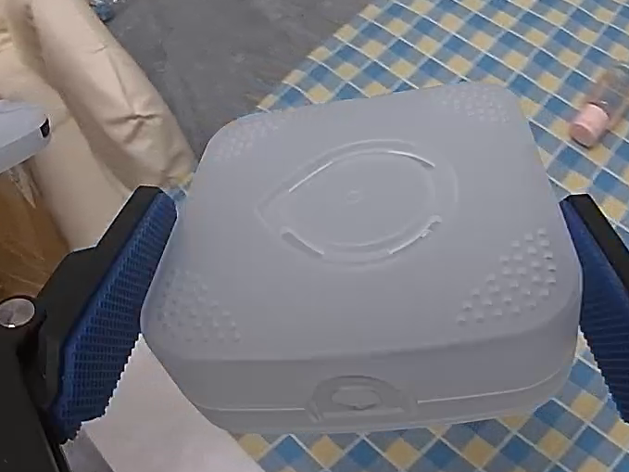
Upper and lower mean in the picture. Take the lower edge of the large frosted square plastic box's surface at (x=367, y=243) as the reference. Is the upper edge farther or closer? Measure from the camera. Farther.
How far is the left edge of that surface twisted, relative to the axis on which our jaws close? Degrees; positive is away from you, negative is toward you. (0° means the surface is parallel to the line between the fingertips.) 10
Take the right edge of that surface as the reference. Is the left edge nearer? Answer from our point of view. No.
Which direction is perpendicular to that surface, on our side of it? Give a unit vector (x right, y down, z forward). [-0.22, -0.61, -0.76]
